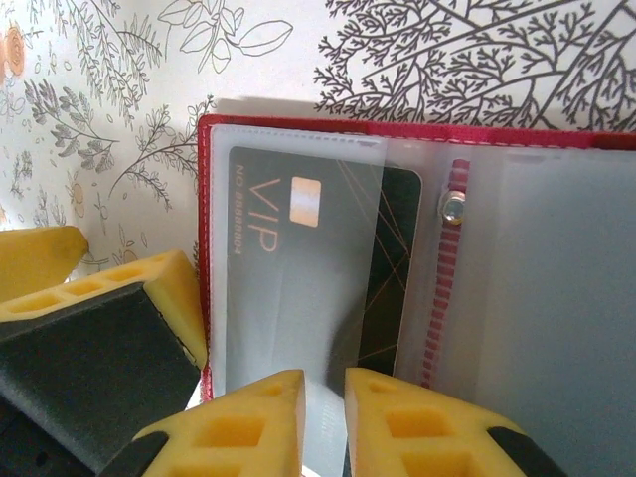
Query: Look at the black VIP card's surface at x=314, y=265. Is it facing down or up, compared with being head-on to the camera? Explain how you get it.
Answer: Normal (right, down, forward): (-0.59, 0.16, -0.79)
Result: Down.
